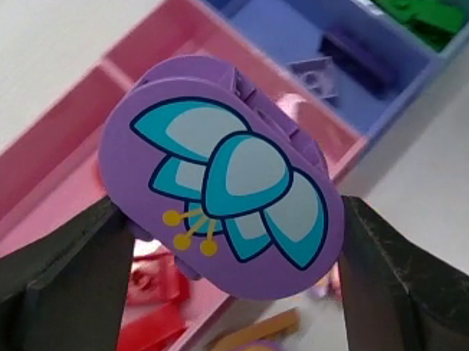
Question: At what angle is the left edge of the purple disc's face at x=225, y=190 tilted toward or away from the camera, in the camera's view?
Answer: 2° away

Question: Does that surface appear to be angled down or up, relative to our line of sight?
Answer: Down

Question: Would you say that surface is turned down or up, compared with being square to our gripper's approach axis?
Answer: Up

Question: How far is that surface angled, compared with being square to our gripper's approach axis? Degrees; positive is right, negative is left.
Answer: 1

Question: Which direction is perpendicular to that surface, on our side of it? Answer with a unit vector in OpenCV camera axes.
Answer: (-0.02, 0.38, -0.93)

